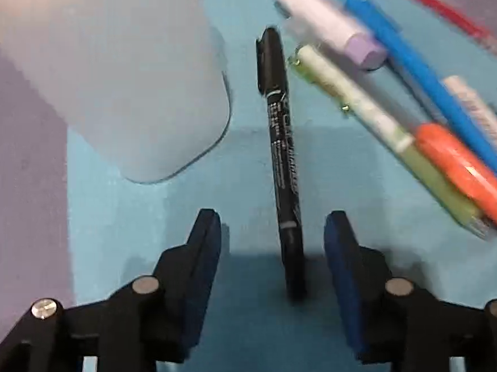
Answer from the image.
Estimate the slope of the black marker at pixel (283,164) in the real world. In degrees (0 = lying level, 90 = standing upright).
0 deg.
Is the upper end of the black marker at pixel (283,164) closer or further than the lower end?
Further.
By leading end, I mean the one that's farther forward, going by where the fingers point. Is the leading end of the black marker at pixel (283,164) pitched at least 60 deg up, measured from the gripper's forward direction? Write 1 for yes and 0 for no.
0
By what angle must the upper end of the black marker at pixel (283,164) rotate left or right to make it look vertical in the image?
Turn it right by 7 deg.
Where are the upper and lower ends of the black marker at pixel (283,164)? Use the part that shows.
(267,26) and (299,302)
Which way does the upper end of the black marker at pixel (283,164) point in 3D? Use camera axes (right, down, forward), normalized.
[-0.06, -0.92, 0.40]
